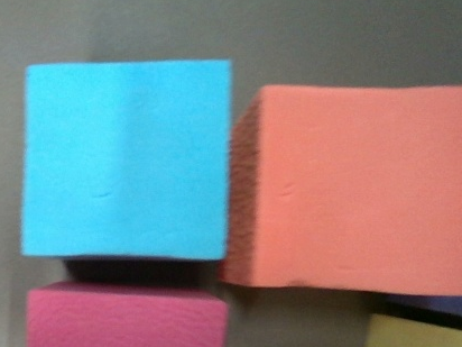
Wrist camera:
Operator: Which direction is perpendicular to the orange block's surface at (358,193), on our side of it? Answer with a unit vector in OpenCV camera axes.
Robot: [0.19, -0.19, -0.96]
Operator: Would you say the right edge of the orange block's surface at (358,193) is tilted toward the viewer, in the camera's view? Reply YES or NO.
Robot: NO
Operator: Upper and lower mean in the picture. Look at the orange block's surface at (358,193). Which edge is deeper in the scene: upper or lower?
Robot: upper
